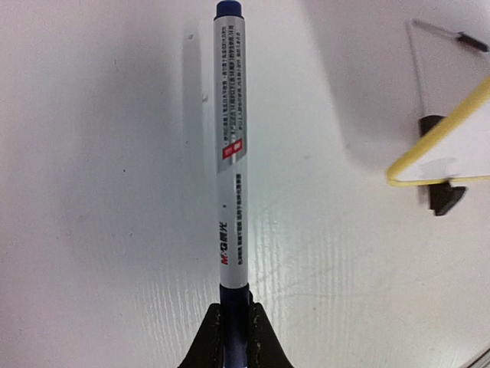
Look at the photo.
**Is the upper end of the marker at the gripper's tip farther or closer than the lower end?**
Closer

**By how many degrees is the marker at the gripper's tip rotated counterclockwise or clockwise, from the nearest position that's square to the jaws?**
Counterclockwise by 1 degree

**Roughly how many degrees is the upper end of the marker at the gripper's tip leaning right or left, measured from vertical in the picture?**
Left by 2 degrees

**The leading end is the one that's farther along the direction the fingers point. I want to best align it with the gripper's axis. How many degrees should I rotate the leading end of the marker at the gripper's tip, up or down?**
Turn it down by 70 degrees

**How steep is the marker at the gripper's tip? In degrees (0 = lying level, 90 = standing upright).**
5 degrees

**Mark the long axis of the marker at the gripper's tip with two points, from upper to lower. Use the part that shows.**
column 228, row 1 and column 238, row 367

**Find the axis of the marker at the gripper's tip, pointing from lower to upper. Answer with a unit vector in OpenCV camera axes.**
x=-0.02, y=-0.99, z=-0.11

